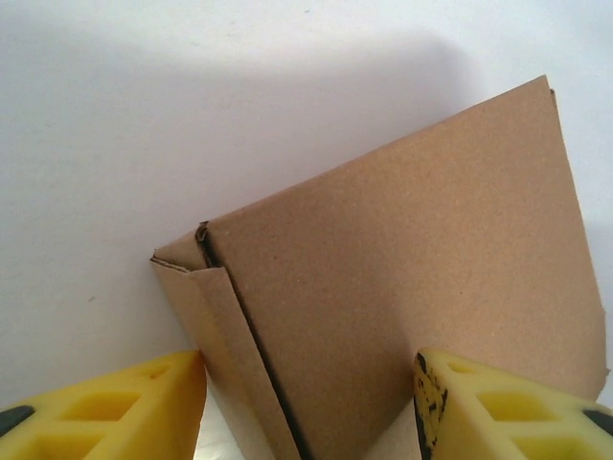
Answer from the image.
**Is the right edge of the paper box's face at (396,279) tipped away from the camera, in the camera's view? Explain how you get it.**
Normal (right, down, forward): (0.55, -0.01, -0.83)
Result: Yes

